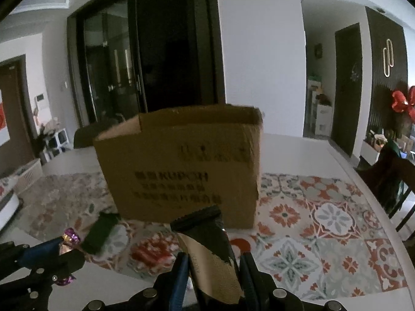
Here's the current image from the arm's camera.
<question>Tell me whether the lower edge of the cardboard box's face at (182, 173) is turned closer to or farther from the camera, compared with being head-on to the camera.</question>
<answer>Farther from the camera</answer>
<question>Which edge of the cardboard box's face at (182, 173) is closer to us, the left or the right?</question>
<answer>The right edge</answer>
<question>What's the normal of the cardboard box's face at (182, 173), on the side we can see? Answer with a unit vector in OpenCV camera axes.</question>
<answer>[-0.21, 0.41, -0.89]</answer>
